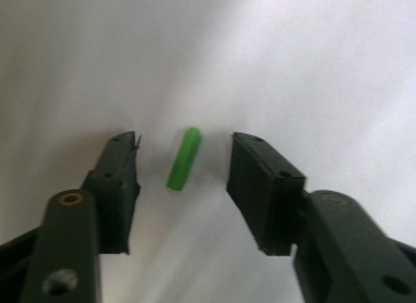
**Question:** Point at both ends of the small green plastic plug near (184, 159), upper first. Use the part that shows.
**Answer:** (196, 127) and (173, 190)

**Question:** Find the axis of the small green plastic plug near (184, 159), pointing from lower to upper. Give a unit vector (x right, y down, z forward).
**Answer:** [0.35, -0.93, -0.12]

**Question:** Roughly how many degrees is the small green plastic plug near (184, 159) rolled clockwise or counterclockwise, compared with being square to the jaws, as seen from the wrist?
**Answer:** CW by 19 degrees

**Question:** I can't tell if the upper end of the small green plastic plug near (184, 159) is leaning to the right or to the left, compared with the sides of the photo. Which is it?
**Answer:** right

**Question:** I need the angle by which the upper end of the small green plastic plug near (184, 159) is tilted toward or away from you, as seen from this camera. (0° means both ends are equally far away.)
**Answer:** toward by 10 degrees

